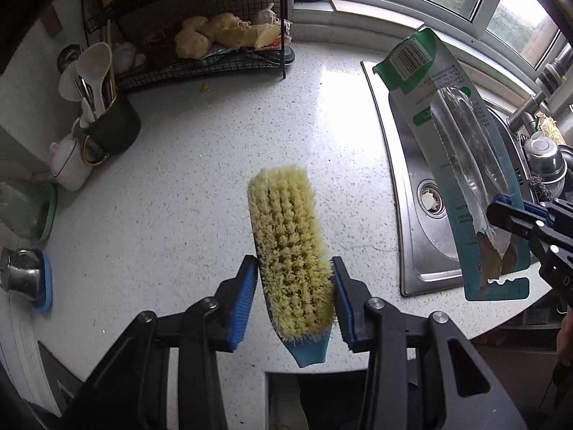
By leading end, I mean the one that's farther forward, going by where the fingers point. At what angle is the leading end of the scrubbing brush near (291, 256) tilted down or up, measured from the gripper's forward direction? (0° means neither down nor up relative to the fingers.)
up by 56 deg
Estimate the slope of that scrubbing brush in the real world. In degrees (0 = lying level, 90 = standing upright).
1 deg
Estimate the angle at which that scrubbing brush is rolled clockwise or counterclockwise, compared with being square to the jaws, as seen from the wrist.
counterclockwise by 12 deg
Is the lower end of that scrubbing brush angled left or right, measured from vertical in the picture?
right
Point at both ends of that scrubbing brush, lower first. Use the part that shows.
(308, 345) and (275, 166)
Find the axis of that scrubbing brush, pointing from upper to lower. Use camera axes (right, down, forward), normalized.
x=0.17, y=0.95, z=-0.27
